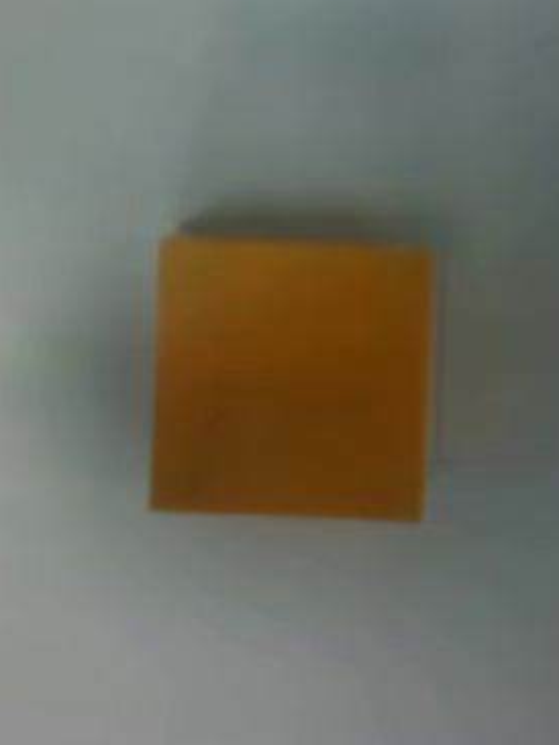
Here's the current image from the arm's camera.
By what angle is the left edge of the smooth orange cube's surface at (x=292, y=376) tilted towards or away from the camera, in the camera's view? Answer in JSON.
{"direction": "towards", "degrees": 1}
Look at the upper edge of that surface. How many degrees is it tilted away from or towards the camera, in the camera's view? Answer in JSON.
{"direction": "towards", "degrees": 7}
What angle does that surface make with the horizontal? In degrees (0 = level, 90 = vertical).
3 deg
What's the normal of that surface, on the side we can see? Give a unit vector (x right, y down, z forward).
[0.00, 0.13, -0.99]
